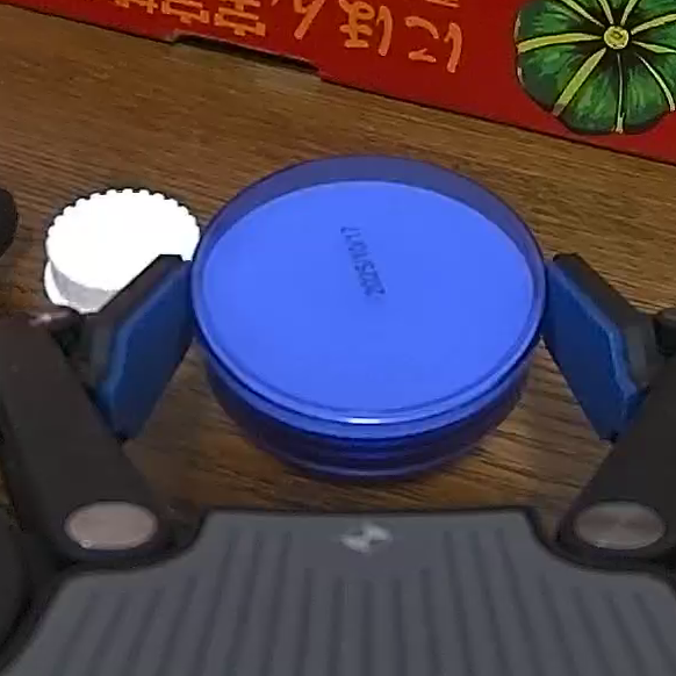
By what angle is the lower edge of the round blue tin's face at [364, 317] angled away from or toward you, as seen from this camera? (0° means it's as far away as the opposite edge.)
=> 37 deg toward.
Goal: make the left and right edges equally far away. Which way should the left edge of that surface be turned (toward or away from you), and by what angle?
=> Turn it 4 deg away from me.
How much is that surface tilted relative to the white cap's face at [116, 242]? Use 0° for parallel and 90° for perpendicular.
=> 9 deg.
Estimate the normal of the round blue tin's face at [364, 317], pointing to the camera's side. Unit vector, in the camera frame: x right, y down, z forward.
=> (0.03, -0.59, -0.81)
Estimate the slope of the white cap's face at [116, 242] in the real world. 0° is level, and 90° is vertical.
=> 1 deg.
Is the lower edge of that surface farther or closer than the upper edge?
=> Closer.
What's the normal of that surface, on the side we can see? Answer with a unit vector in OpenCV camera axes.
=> (0.04, -0.70, -0.71)
